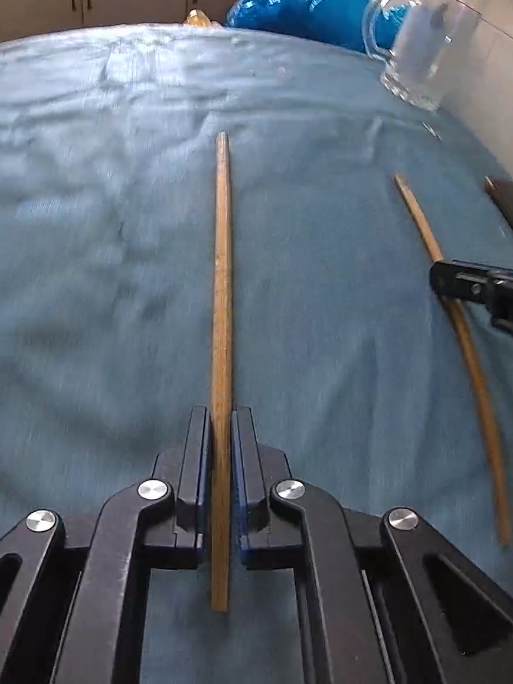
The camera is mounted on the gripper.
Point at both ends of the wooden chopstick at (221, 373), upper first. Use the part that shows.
(224, 132) and (219, 611)
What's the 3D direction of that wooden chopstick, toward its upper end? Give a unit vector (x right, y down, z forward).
x=-0.03, y=-0.90, z=0.43
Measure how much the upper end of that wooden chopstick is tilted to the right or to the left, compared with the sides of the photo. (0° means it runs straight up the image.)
1° to the right
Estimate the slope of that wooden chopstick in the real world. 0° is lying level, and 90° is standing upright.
1°
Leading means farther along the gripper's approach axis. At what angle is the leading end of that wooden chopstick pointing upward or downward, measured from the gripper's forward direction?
46° upward
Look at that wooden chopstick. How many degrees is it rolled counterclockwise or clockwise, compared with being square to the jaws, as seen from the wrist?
1° clockwise
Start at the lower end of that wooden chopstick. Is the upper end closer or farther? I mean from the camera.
farther
